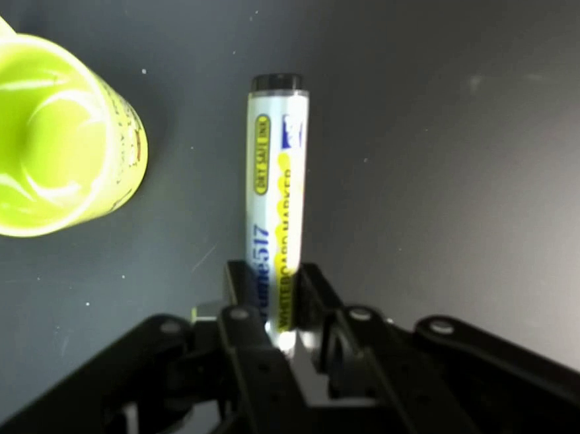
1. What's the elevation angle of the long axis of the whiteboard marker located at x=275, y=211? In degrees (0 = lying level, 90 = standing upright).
5 degrees.
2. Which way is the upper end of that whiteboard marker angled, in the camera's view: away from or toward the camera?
Toward.
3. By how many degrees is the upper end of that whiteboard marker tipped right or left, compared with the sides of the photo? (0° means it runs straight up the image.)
Right by 1 degree.
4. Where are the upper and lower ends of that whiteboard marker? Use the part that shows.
x=277, y=74 and x=273, y=345
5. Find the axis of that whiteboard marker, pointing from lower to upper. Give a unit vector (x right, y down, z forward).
[0.02, -0.98, -0.18]
